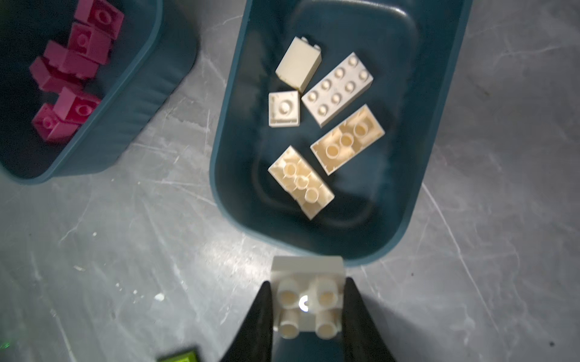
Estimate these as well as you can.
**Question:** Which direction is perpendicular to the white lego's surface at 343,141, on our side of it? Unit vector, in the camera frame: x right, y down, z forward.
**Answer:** x=-0.32, y=-0.06, z=-0.95

